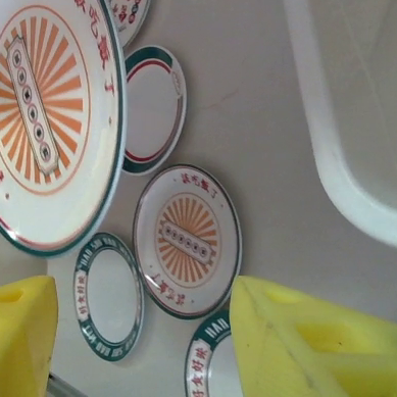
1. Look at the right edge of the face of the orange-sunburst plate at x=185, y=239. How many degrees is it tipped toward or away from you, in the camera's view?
45 degrees toward me
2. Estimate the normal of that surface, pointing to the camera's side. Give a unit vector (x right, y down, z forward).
[-0.68, -0.02, -0.73]
